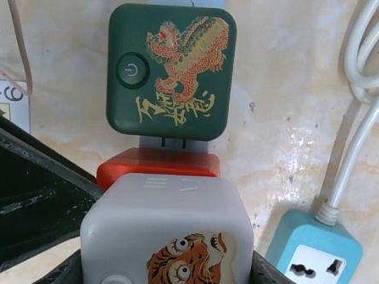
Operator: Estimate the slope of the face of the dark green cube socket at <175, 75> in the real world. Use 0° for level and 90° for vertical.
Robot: 1 degree
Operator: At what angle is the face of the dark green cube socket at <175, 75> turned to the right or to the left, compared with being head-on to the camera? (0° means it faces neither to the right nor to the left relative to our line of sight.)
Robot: 5 degrees left
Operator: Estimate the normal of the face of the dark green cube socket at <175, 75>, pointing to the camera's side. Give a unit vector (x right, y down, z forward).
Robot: (-0.05, 0.08, -1.00)
